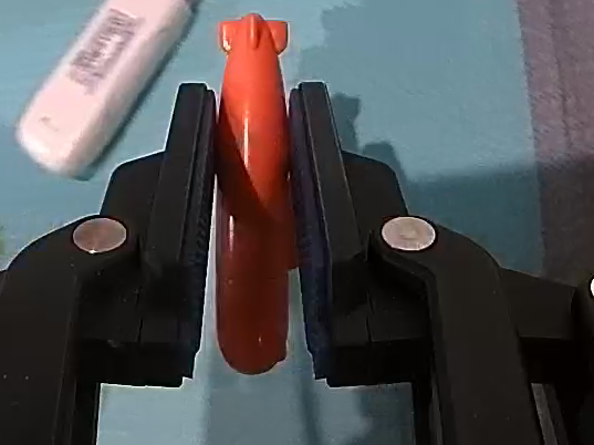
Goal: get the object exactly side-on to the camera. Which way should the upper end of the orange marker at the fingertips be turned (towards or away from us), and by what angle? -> turn it away from us by 4 degrees
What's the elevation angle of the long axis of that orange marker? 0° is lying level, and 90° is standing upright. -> 12 degrees
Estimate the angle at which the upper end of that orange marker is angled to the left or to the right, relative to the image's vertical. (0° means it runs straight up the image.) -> to the left by 1 degree
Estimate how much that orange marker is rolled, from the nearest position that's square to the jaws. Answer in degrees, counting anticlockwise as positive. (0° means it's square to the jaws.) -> 1
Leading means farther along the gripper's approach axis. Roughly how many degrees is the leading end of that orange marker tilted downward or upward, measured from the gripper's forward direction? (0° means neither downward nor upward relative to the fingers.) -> upward by 56 degrees
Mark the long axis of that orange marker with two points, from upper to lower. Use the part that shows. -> [250, 14] and [255, 373]
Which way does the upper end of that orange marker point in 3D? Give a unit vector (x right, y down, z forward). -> [-0.02, -0.99, -0.11]
